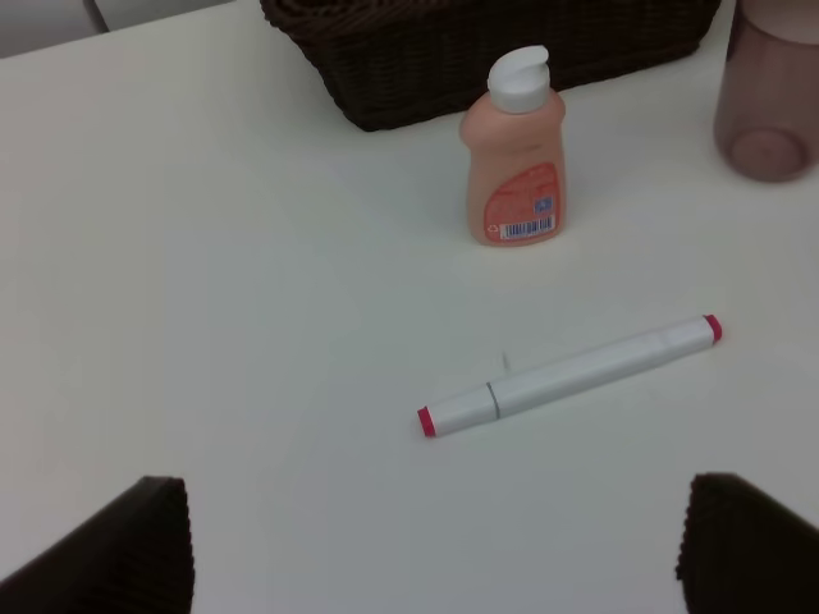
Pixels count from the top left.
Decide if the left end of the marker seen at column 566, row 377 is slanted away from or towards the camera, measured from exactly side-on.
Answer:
towards
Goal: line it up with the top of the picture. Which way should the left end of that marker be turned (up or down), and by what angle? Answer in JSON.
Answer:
{"turn": "up", "degrees": 18}
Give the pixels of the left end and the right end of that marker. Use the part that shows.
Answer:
column 421, row 425 and column 721, row 326
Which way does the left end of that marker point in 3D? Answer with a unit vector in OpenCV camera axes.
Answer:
x=-0.95, y=0.30, z=-0.09
